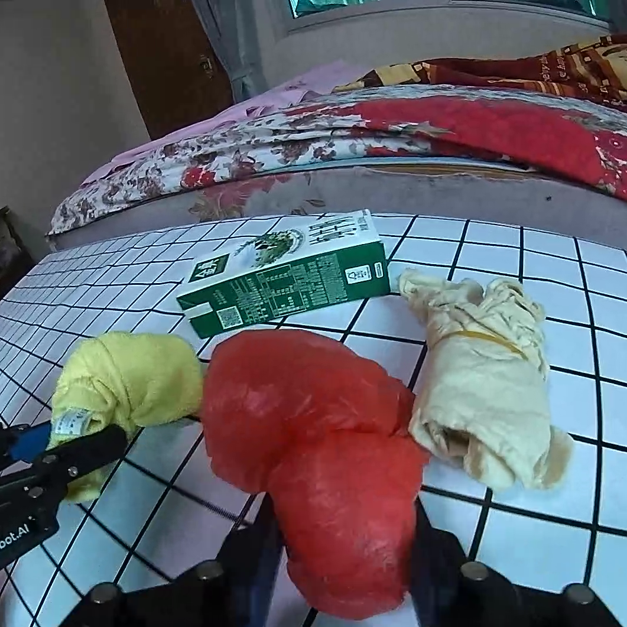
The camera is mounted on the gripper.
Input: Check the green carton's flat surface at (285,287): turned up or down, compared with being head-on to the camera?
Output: down
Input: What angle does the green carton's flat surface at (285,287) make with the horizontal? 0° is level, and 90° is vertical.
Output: 86 deg
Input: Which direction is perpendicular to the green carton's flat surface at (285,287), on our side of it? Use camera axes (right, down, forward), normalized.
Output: [-0.02, 0.55, -0.83]
